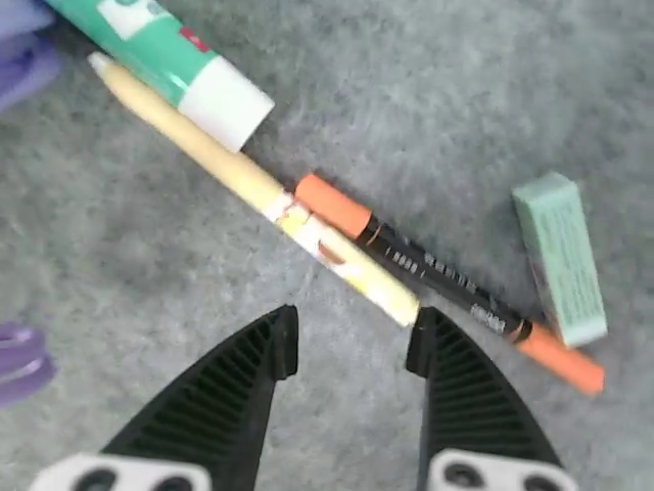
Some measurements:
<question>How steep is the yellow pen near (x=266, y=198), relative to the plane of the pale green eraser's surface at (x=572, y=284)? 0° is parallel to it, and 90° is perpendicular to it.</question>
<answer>10°</answer>
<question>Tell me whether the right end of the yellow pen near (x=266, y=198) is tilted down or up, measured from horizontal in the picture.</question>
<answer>Down</answer>
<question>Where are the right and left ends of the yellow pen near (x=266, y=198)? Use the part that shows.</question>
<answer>(x=417, y=317) and (x=88, y=57)</answer>
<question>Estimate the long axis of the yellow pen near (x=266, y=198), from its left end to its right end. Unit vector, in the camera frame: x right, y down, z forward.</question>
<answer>[0.77, 0.61, 0.18]</answer>
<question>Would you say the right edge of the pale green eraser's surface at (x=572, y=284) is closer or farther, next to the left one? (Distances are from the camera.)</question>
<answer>Farther</answer>
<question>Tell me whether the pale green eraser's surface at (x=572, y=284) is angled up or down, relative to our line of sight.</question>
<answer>Down</answer>
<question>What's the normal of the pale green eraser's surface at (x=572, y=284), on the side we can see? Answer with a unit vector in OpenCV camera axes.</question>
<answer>[0.22, 0.28, -0.93]</answer>
